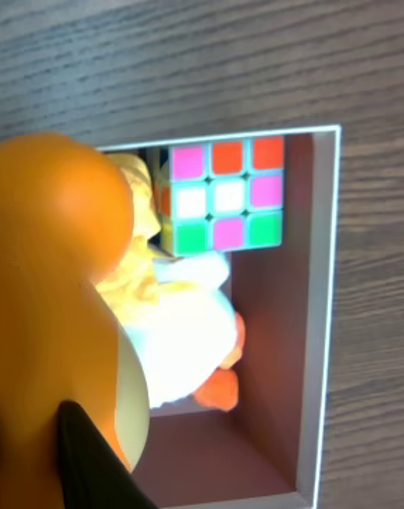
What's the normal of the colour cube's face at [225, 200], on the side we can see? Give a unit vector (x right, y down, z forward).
[0.35, 0.23, -0.91]

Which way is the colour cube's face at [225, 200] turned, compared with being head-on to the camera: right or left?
right

